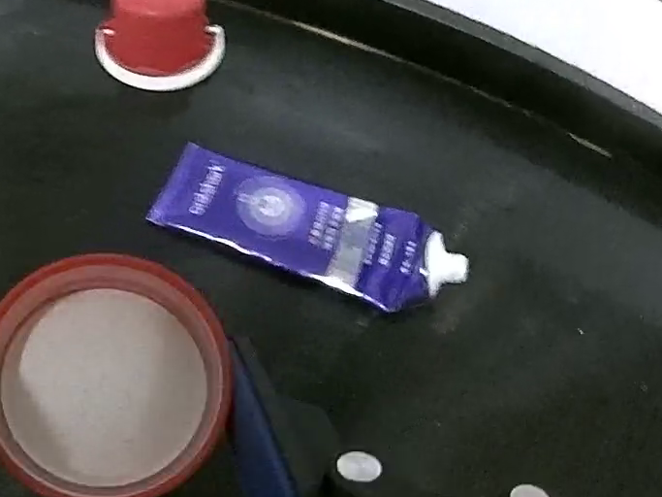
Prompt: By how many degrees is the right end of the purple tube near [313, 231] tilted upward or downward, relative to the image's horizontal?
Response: Down by 20 degrees

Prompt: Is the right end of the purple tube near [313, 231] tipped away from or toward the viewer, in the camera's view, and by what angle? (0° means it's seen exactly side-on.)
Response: Toward by 3 degrees

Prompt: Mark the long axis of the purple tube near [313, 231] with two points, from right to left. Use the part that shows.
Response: [462, 288] and [161, 176]

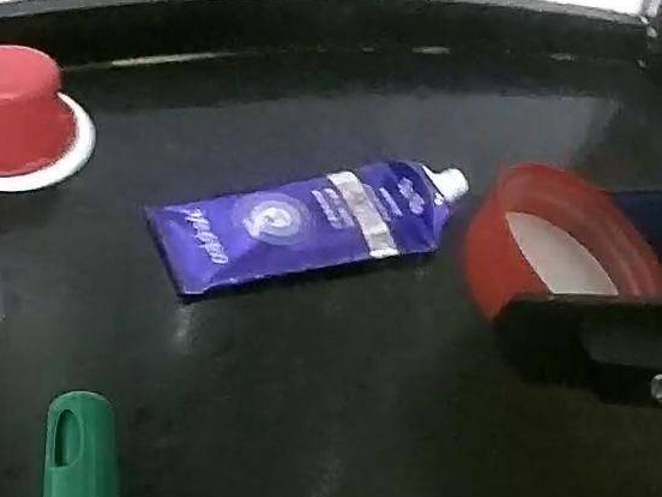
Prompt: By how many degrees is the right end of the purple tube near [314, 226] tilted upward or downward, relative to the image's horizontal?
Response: Up by 13 degrees

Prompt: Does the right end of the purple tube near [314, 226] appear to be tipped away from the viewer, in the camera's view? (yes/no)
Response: Yes

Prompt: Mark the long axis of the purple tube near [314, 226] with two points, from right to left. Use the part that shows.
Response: [469, 192] and [159, 263]

